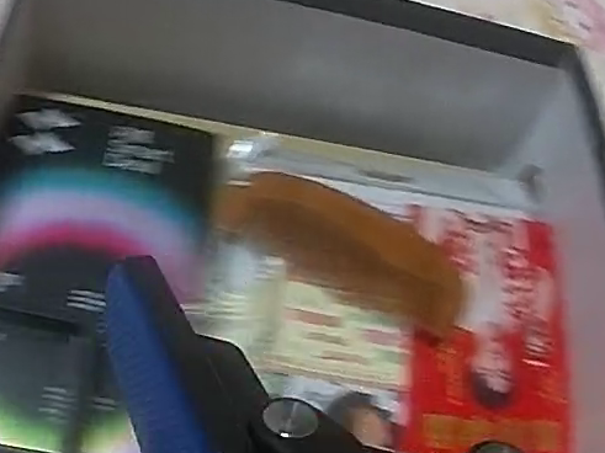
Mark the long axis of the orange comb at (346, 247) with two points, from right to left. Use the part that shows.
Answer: (465, 310) and (226, 184)
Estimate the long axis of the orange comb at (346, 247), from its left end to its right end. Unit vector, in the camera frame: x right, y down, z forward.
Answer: [0.89, 0.46, 0.03]
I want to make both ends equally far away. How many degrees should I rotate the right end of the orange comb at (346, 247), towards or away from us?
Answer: Turn it 5° towards us
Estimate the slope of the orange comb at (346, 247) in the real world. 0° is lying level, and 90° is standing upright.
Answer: 5°
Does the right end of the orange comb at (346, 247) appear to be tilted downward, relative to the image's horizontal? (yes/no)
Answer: Yes
